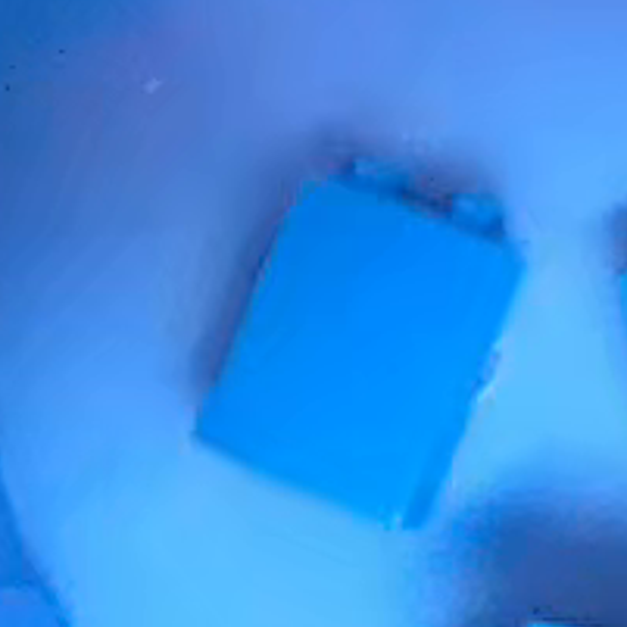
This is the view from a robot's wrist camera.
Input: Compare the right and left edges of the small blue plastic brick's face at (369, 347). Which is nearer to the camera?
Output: right
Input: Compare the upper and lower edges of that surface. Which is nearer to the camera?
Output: lower
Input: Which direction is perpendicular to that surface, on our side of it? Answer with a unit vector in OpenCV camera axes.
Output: x=-0.19, y=-0.18, z=-0.96
